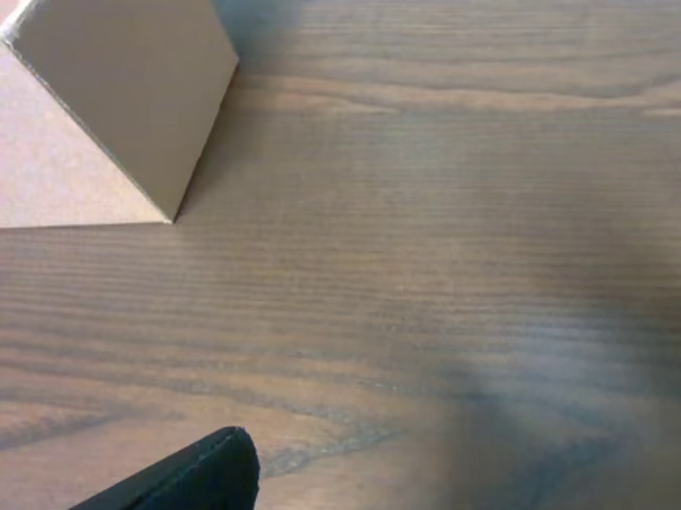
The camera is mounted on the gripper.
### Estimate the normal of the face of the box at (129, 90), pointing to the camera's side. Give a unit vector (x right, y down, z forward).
x=0.96, y=-0.03, z=-0.28

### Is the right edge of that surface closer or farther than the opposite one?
Farther

